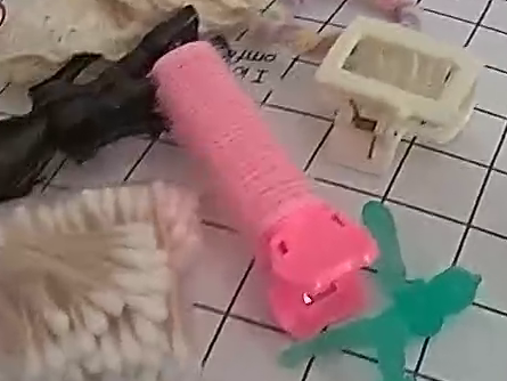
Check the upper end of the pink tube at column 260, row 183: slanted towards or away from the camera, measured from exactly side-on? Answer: Away
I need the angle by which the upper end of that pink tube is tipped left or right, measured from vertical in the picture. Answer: 35° left
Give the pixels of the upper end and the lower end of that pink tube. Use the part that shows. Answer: column 168, row 53 and column 354, row 316
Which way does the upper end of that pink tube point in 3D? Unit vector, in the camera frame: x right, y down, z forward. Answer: x=-0.48, y=-0.68, z=0.56
